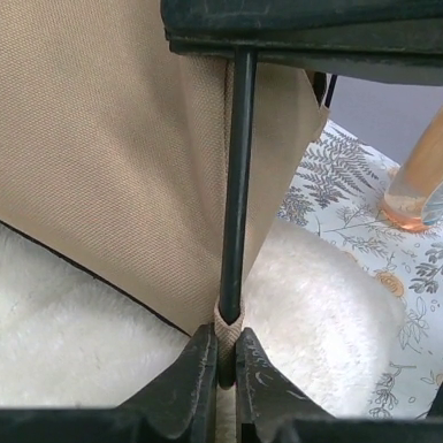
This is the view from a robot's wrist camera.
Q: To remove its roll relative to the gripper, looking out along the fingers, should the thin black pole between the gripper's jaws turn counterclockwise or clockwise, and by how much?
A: Turn it 4° counterclockwise.
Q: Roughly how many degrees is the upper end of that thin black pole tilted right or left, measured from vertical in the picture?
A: 4° right.
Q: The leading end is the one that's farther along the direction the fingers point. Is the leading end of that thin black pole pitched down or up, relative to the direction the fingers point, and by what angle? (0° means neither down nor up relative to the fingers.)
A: 56° up.
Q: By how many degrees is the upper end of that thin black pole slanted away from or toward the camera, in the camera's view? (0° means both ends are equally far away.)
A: 5° toward.
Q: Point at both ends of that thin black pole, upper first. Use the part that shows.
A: (247, 49) and (227, 323)
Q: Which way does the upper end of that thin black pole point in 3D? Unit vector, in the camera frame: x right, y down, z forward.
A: [0.06, -0.99, -0.14]
